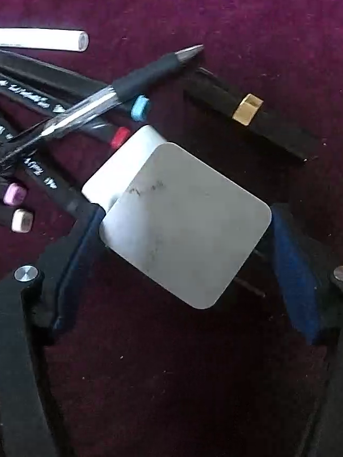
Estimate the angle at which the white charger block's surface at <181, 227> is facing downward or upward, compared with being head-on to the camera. 0 degrees
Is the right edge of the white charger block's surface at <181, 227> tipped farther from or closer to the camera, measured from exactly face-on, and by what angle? 7 degrees closer
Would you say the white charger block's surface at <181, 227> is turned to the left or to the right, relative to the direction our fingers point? left
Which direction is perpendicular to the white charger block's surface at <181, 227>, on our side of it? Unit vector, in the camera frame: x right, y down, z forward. [-0.15, 0.00, -0.99]
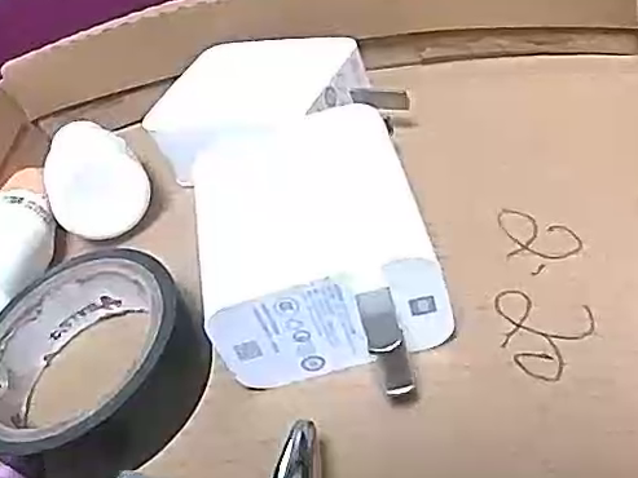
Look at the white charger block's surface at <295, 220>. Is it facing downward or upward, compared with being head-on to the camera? up
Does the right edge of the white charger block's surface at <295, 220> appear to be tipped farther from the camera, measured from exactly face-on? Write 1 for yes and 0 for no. 0
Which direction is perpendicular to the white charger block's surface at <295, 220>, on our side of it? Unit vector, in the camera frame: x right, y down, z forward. [-0.31, -0.69, -0.65]
